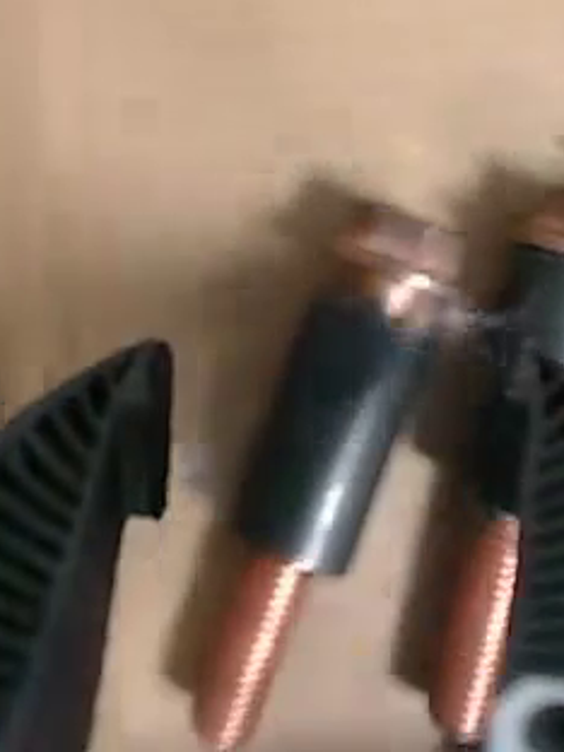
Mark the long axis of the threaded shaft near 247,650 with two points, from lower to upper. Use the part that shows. 209,746 and 282,559
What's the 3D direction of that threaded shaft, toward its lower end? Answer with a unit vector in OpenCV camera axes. x=-0.37, y=0.92, z=0.10
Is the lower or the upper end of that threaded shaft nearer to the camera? upper
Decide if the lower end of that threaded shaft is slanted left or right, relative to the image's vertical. left
